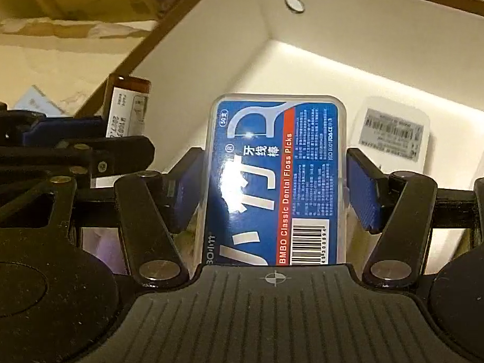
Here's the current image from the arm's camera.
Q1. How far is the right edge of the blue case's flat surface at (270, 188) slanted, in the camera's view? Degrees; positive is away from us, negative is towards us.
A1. -6

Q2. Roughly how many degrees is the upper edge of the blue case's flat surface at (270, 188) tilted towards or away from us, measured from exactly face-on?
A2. away from us by 11°

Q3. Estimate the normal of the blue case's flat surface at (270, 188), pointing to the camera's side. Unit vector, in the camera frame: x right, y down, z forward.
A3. x=-0.17, y=-0.20, z=-0.97

